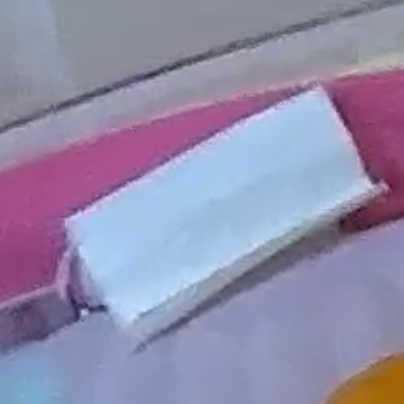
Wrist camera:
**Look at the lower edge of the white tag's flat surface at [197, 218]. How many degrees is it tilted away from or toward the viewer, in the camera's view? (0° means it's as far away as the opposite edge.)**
toward by 30°

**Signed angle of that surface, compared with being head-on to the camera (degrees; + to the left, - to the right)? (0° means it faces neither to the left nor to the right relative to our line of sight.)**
12

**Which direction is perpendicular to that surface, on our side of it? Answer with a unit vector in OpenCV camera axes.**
[-0.18, -0.51, -0.84]

